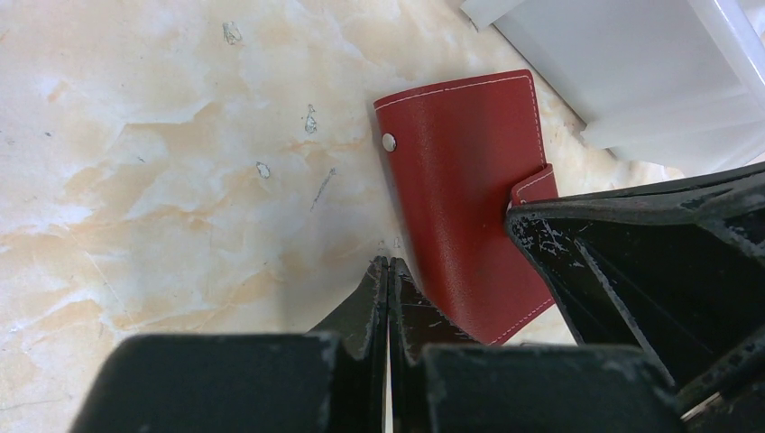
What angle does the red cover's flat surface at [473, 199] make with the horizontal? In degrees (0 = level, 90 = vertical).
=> 2°
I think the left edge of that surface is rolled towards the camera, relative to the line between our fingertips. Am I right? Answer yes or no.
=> yes
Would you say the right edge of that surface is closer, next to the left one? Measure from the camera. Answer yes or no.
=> no
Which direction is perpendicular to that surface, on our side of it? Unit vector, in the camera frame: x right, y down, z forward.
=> (0.43, 0.02, -0.90)
